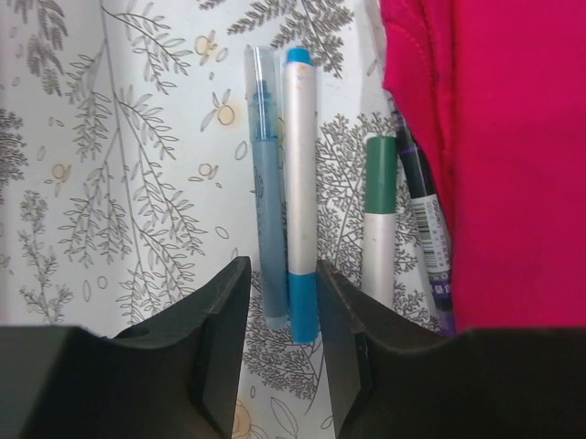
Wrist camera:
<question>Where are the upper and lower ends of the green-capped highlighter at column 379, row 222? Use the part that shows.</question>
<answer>column 382, row 136 and column 376, row 307</answer>
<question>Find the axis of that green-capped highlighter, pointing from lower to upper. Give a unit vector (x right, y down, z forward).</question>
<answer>x=-0.01, y=-0.99, z=-0.17</answer>
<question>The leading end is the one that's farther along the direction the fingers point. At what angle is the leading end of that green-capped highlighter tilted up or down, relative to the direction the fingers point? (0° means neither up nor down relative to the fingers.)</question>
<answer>up by 50 degrees</answer>
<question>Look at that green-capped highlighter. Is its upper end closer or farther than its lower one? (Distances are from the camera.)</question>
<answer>closer</answer>
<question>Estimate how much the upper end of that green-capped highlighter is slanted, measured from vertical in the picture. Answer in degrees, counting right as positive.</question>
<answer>2</answer>
